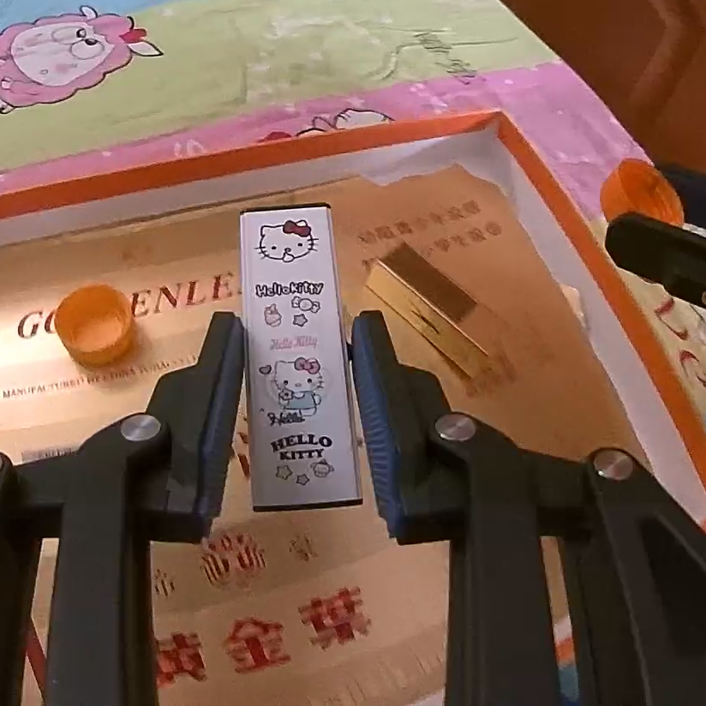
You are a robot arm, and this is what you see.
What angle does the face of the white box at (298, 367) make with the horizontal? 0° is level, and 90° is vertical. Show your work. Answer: Normal (right, down, forward): (0.15, -0.32, -0.93)
Up: (0.19, -0.40, -0.90)
Result: 5°
